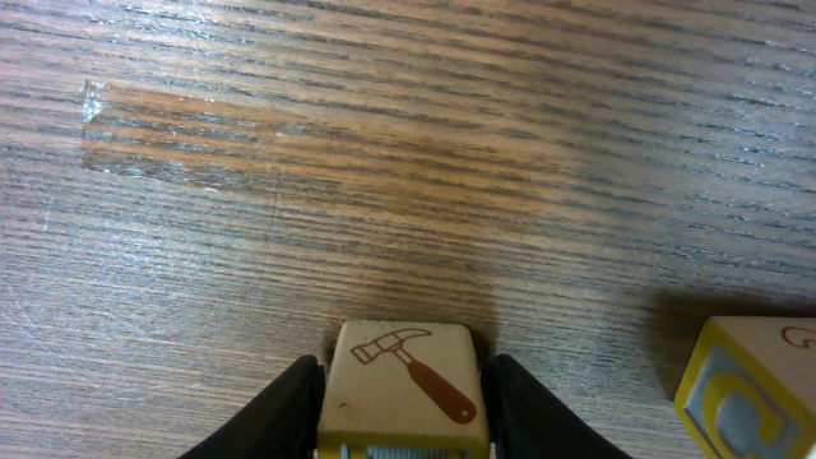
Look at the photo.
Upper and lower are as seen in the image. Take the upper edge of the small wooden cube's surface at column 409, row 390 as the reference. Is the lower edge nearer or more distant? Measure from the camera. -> Nearer.
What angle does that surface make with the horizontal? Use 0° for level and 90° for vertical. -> 87 degrees.
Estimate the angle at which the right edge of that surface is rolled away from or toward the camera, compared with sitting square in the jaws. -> Away from the camera by 1 degree.
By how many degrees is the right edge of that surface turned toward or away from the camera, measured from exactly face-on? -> Away from the camera by 2 degrees.
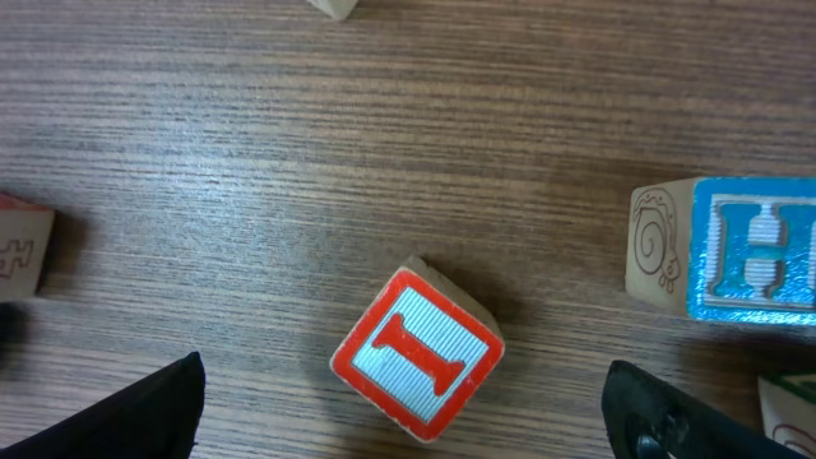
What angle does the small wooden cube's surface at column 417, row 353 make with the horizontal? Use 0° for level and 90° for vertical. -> 1 degree.
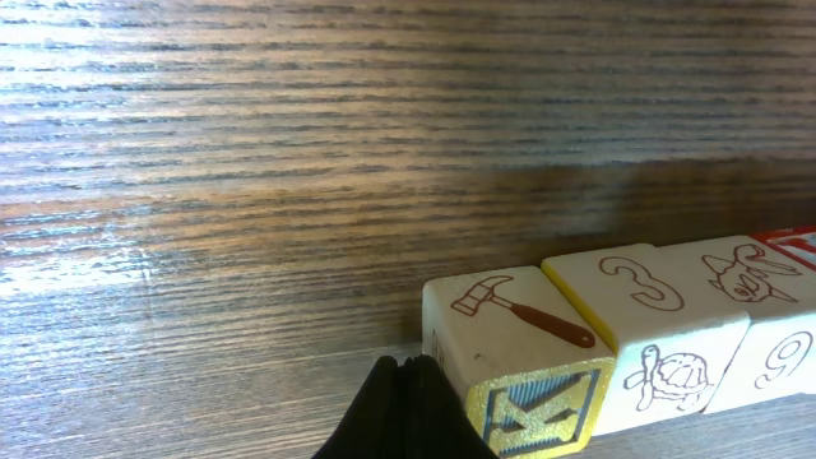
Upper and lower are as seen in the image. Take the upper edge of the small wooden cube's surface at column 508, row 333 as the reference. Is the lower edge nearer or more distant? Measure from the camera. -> Nearer.
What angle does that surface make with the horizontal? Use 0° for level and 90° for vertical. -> 85 degrees.
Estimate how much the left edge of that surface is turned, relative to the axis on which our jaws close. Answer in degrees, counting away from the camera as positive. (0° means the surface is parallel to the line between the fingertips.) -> -1
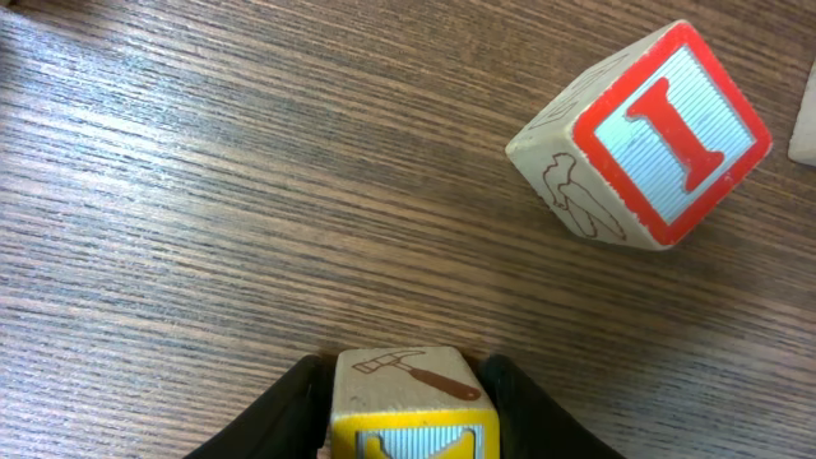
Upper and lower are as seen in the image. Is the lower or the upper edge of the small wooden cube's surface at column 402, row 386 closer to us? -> The lower edge.
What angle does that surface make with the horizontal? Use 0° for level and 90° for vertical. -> 89 degrees.
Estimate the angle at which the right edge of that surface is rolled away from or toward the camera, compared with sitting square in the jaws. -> 0 degrees.
